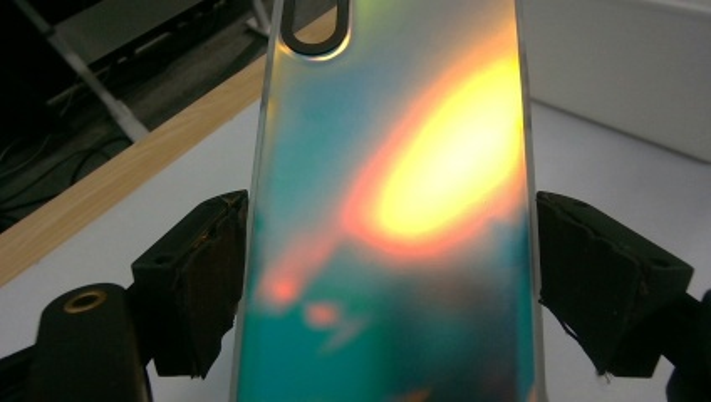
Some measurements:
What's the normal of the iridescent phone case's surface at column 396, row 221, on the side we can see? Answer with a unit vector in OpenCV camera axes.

(-0.06, -0.17, -0.98)

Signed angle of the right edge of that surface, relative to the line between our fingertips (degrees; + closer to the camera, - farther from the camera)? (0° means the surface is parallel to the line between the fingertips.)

3

